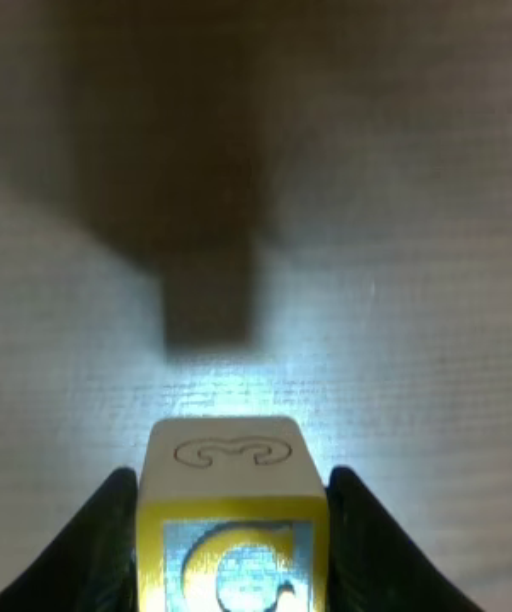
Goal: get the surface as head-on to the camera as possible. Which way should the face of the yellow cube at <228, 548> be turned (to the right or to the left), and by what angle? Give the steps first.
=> Normal (right, down, forward): x=0.11, y=0.04, z=-0.99
Result: Turn it left by 4 deg
